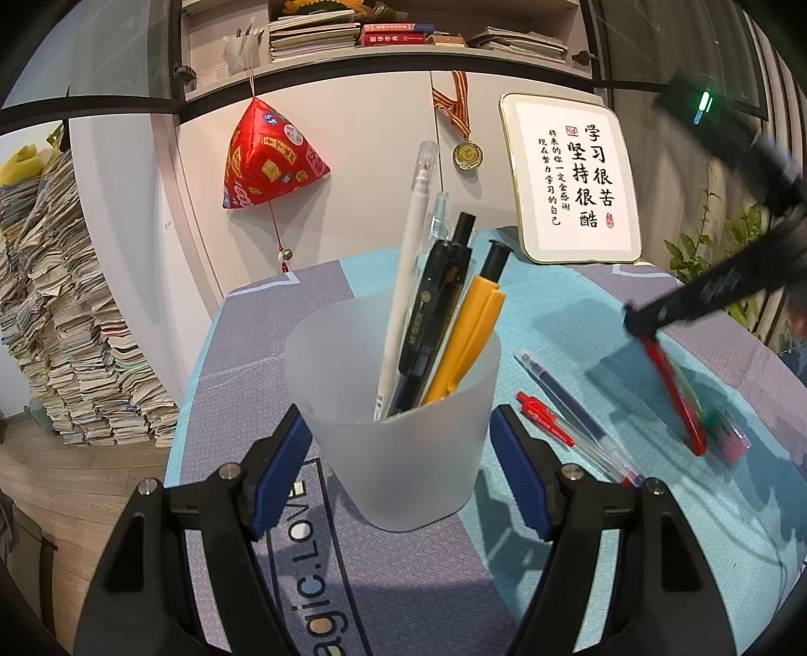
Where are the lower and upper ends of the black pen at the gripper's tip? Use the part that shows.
column 398, row 419 and column 463, row 212
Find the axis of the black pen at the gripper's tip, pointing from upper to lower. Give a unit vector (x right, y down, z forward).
[-0.26, 0.91, 0.31]
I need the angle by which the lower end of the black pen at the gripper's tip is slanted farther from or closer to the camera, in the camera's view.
farther by 16 degrees
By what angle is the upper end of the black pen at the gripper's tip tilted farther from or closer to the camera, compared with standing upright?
farther by 18 degrees
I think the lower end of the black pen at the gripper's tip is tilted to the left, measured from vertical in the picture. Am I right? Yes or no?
yes
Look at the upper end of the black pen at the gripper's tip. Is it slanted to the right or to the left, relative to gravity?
right
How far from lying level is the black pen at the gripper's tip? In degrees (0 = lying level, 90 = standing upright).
63 degrees
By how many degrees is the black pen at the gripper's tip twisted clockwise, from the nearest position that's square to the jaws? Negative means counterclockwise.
15
